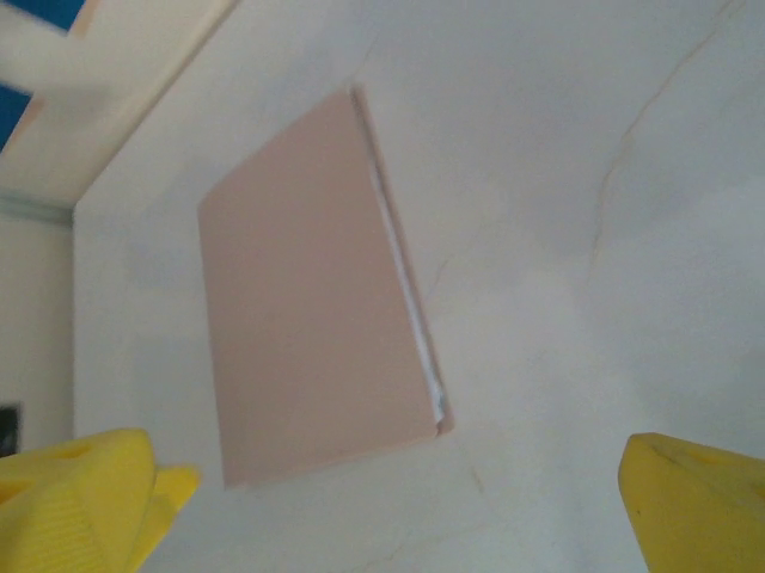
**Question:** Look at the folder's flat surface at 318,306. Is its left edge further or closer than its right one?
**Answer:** Further.

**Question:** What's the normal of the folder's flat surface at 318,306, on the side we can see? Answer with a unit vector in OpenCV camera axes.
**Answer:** [-0.63, -0.12, -0.77]

